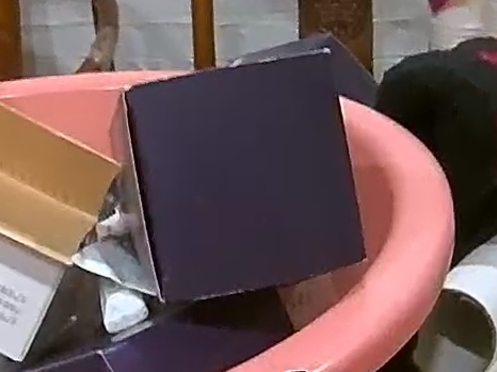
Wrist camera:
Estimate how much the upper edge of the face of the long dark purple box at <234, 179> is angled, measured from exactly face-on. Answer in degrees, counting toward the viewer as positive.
1
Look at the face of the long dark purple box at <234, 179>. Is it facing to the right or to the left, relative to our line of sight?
Right
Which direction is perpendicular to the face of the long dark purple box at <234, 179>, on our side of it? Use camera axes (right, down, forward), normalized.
x=0.21, y=0.02, z=-0.98
